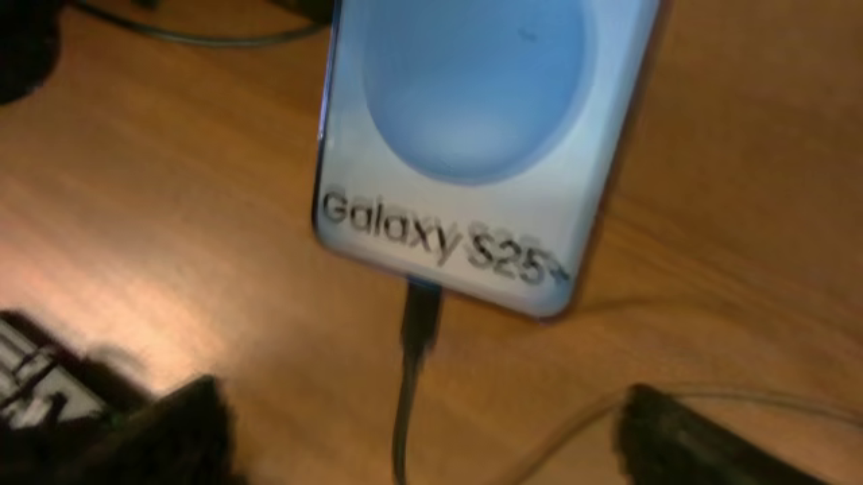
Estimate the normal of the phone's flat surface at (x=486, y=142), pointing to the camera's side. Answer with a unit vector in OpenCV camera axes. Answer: [-0.30, 0.13, -0.95]
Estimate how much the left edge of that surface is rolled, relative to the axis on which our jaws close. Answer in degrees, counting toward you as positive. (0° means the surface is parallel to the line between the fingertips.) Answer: -18
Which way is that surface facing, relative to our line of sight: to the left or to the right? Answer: left
